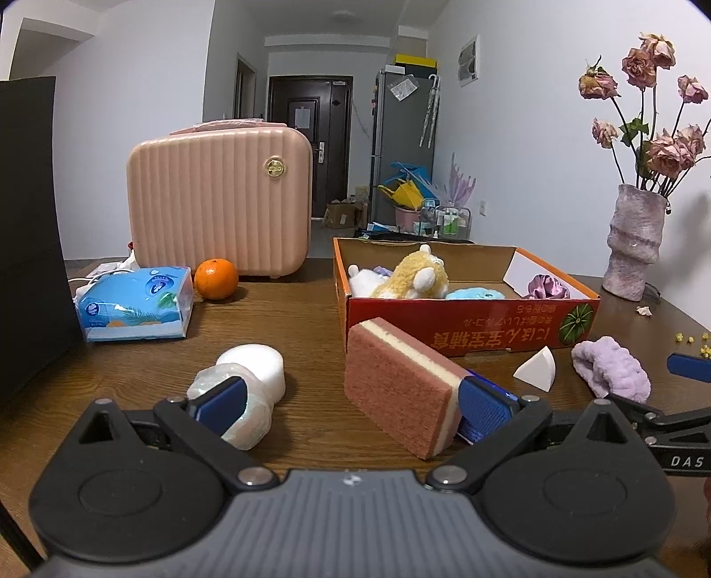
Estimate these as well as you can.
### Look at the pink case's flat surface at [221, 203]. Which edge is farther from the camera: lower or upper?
the lower edge

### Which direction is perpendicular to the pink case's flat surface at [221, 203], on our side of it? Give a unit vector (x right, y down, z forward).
x=0.08, y=0.38, z=-0.92

